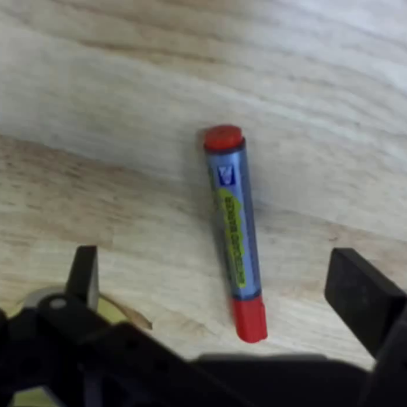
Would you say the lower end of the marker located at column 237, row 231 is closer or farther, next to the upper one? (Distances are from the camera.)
farther

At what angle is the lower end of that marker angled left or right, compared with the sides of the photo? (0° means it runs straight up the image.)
right by 8°

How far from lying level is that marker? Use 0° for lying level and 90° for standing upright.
0°

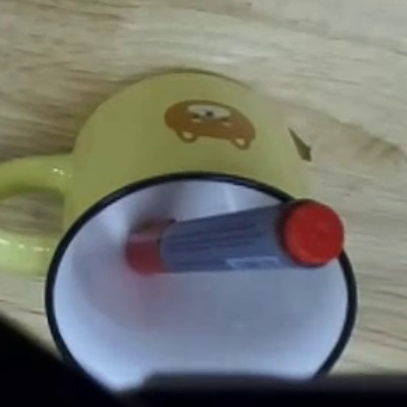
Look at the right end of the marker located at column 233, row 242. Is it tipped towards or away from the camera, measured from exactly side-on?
towards

